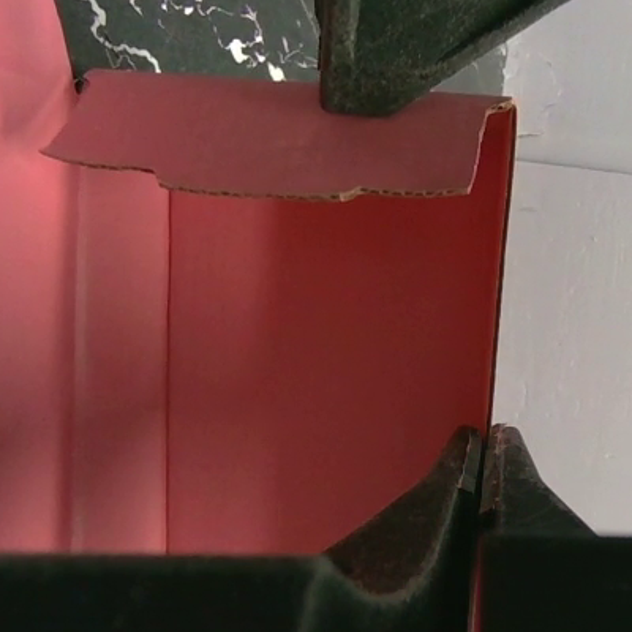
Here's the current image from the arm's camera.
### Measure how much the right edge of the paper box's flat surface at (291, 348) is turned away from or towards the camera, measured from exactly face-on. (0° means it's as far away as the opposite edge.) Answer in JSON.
{"direction": "towards", "degrees": 27}

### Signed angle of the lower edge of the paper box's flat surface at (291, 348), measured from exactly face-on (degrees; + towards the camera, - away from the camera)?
-4

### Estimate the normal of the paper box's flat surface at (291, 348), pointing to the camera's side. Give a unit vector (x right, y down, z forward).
[-0.42, 0.02, -0.91]

